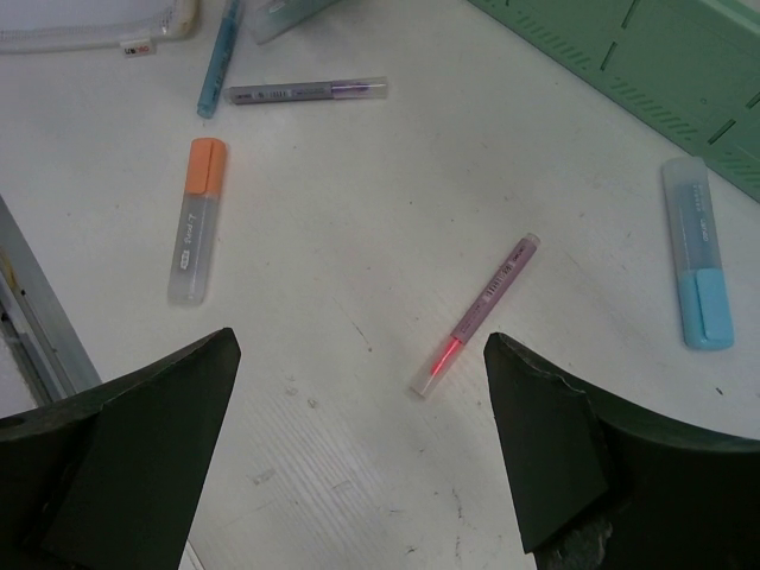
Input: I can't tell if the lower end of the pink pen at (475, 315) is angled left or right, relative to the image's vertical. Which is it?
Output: Left.
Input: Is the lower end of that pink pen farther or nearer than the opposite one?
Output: Nearer.
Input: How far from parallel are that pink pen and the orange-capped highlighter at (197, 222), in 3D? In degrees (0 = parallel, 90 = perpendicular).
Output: 33°.
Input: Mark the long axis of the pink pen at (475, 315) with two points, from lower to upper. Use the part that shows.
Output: (417, 393) and (535, 235)
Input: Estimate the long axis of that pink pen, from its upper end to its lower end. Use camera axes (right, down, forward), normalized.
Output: x=-0.61, y=0.78, z=-0.11
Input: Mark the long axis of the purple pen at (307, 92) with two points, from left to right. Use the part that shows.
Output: (224, 97) and (387, 87)
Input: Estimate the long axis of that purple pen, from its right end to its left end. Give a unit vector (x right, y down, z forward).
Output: x=-1.00, y=0.02, z=0.09
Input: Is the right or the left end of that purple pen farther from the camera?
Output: Left.
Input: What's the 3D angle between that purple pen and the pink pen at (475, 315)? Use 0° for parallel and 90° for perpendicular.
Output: 52°.
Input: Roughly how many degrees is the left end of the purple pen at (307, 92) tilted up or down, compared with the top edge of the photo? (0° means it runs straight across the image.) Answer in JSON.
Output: {"direction": "down", "degrees": 4}
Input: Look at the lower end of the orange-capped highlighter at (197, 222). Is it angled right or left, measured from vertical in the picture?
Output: Left.
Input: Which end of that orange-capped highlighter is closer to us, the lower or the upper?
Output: Lower.
